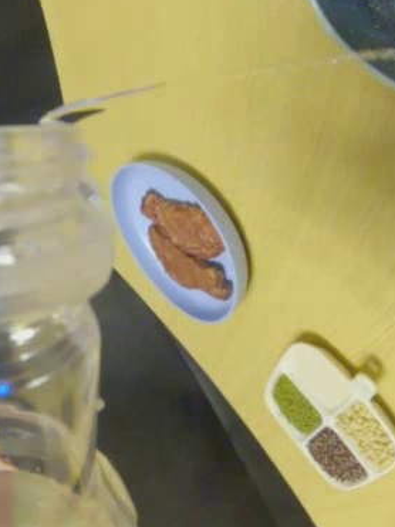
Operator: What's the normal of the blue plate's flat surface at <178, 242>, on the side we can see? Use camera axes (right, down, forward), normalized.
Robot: [-0.75, 0.39, -0.53]
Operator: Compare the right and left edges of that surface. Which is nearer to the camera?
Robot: the right edge
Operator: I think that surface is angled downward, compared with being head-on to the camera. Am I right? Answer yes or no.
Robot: yes
